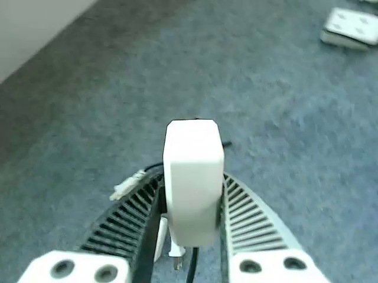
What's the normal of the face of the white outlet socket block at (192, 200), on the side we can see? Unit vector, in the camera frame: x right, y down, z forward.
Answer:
x=0.01, y=0.51, z=-0.86
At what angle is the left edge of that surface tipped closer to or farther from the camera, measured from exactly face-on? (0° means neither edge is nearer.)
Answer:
closer by 1°
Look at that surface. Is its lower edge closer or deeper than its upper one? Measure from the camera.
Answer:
deeper
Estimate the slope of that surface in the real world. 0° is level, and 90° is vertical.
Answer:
38°
